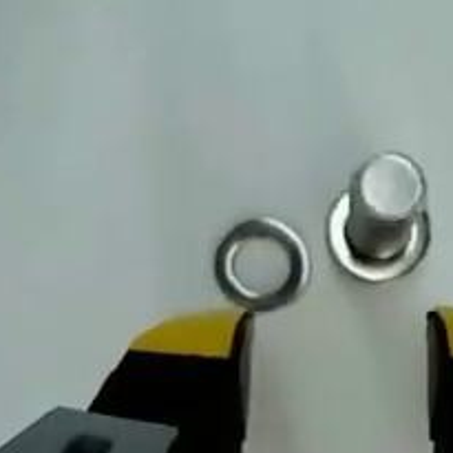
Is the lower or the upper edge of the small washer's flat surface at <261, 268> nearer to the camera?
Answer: lower
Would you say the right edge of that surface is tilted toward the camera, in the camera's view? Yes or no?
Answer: yes
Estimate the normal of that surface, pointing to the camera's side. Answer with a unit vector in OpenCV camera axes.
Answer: (-0.25, -0.23, -0.94)
